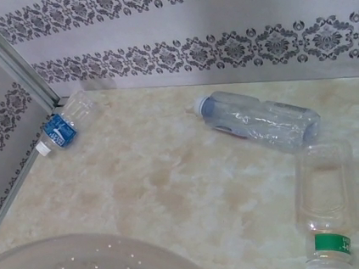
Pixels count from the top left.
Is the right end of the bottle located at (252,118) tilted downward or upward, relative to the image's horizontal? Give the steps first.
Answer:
Ends: right (316,137); left (195,102)
Result: Down
